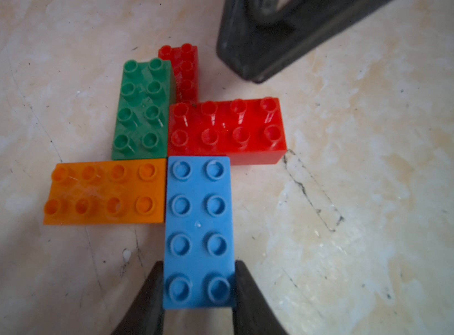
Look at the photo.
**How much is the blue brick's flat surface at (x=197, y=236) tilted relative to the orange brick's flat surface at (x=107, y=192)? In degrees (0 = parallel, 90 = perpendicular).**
10°.

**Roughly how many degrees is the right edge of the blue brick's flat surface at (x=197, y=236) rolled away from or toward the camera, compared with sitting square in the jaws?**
Away by 1°.

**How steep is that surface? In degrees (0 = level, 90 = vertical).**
5°.

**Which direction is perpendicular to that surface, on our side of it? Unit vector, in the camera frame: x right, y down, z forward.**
(0.16, -0.30, -0.94)

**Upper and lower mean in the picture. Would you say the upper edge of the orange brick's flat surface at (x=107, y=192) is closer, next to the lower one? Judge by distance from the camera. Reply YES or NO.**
NO

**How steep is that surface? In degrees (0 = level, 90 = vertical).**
6°.

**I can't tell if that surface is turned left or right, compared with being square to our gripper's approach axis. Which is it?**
Left.

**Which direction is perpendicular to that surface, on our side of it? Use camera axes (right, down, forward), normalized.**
(0.01, -0.24, -0.97)

